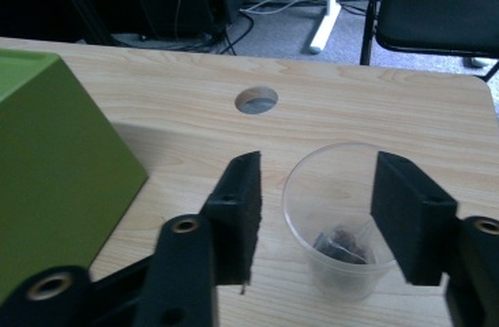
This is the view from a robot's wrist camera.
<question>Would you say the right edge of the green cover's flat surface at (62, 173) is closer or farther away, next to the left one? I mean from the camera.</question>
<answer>Farther away</answer>
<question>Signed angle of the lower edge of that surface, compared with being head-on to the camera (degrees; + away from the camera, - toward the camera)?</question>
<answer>11</answer>
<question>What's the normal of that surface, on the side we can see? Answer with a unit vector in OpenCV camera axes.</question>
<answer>[0.93, 0.14, -0.34]</answer>
